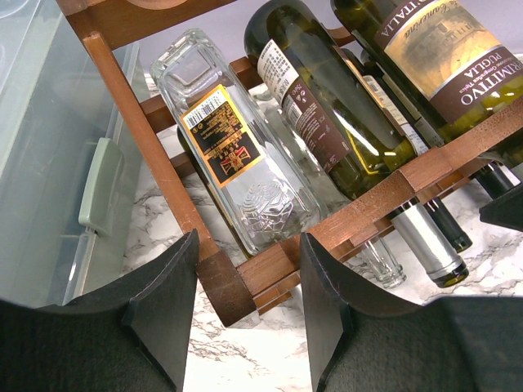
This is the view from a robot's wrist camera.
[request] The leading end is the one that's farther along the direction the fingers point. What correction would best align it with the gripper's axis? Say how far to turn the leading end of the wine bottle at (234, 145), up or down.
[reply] turn it 26 degrees down
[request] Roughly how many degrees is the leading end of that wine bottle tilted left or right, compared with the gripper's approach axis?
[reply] 33 degrees left
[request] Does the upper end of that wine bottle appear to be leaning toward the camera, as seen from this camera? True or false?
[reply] false
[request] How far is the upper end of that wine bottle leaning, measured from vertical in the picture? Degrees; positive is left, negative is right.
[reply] 31
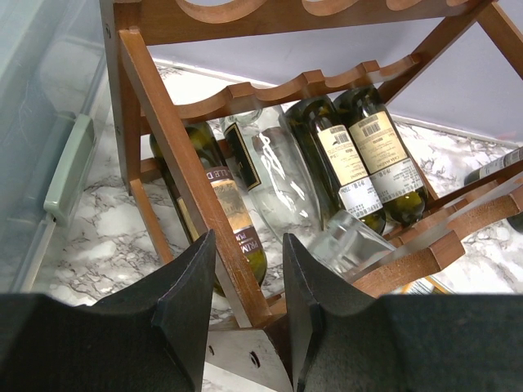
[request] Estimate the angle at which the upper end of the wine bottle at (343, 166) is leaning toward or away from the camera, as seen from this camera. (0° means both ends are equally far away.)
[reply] 8 degrees away from the camera
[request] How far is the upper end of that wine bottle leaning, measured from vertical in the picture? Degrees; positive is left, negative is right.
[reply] 26
